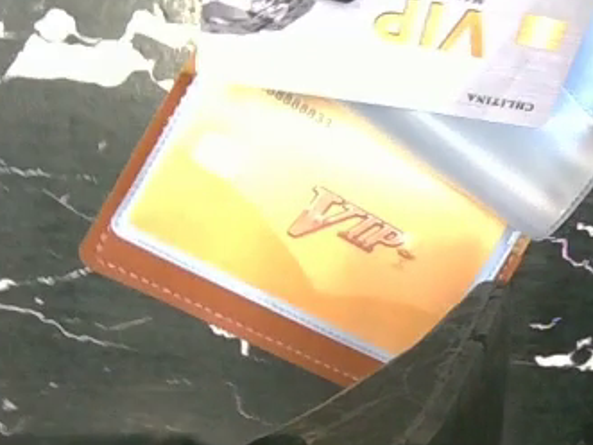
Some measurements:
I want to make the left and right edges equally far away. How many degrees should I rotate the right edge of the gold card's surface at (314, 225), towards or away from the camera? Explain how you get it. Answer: Normal (right, down, forward): x=-0.02, y=0.18, z=-0.98
Result: 0 degrees
